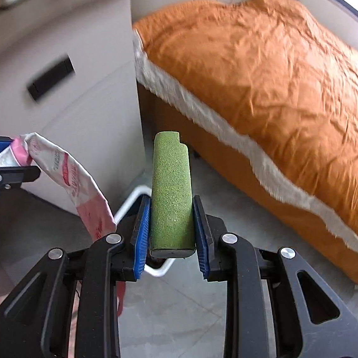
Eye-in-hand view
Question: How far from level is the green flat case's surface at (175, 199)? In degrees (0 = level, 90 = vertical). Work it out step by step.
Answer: Normal (right, down, forward): x=0.11, y=-0.54, z=-0.84
Up: x=0.11, y=-0.30, z=-0.95
Result: 15°.

